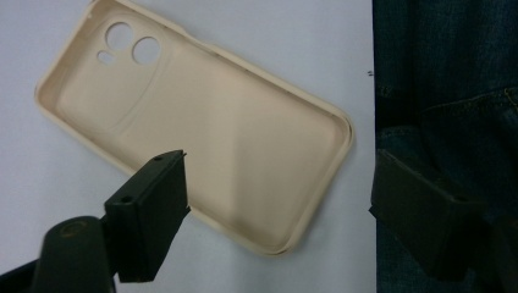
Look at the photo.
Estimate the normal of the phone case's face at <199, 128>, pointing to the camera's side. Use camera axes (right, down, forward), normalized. [-0.10, -0.14, -0.99]
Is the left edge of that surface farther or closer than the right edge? farther
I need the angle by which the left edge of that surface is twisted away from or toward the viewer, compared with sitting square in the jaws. 6 degrees away
